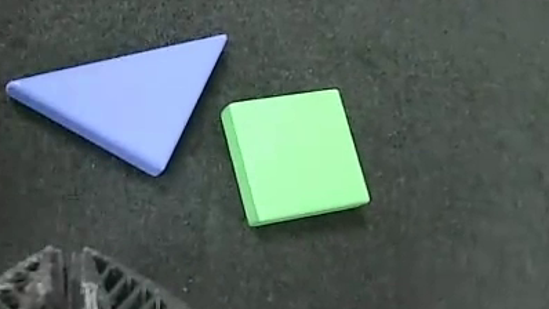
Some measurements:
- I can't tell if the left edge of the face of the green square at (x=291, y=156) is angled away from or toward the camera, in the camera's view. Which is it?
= toward
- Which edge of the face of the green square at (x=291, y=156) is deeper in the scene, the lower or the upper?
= upper
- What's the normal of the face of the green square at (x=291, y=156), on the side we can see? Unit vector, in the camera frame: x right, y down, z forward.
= x=0.42, y=-0.30, z=-0.86
